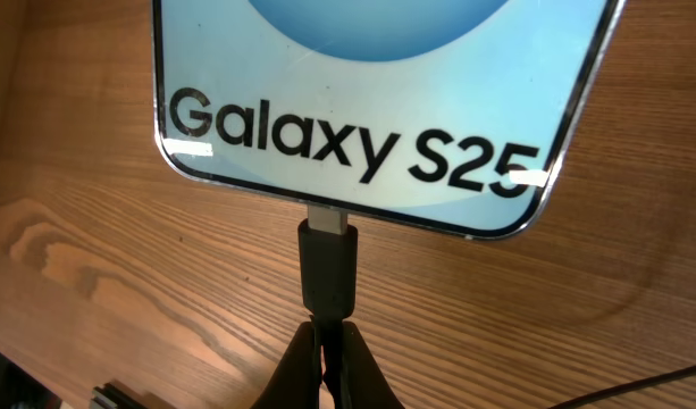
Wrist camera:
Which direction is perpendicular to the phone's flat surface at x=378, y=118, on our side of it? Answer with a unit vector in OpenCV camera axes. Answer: (-0.19, 0.29, -0.94)
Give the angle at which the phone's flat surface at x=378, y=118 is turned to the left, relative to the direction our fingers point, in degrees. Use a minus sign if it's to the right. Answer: 13
